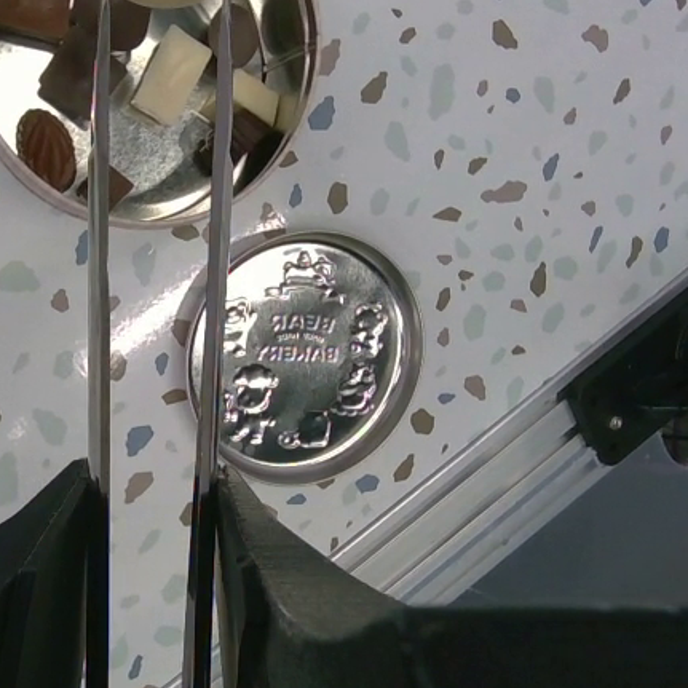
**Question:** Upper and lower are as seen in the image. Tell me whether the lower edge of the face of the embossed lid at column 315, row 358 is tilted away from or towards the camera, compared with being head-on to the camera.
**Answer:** away

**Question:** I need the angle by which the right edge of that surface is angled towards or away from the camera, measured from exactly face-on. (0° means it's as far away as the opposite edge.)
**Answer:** away by 27°

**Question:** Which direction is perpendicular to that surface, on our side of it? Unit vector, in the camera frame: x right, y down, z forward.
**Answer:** [0.48, 0.19, -0.86]

